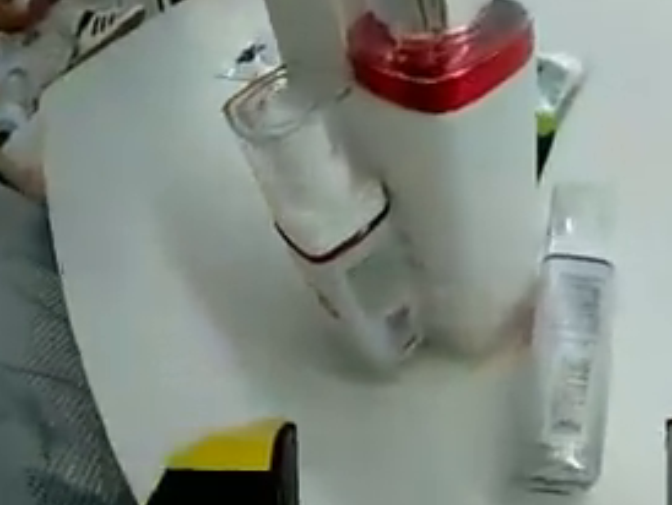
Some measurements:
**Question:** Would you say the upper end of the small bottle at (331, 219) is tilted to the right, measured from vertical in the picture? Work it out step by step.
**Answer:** Ends: upper (259, 78); lower (411, 356)
Result: no

